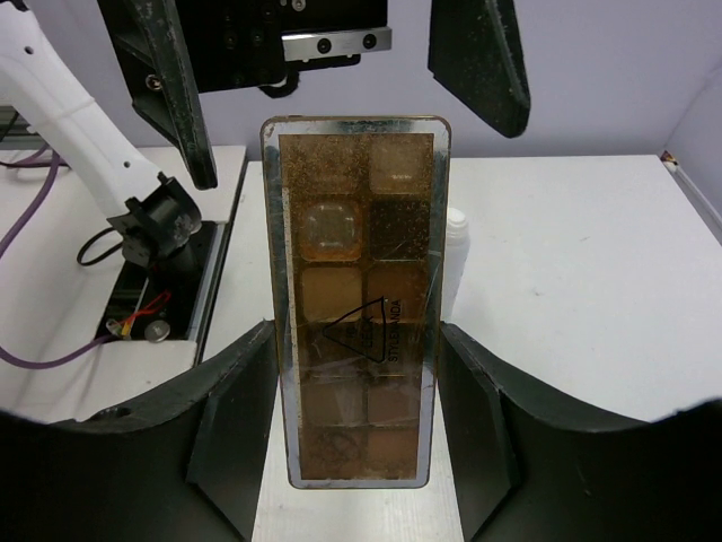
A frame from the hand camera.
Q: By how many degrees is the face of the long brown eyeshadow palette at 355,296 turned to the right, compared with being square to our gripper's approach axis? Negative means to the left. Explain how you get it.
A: Normal (right, down, forward): [0.00, 0.31, -0.95]
Fingers: [0.00, -0.76, 0.65]
Result: 0
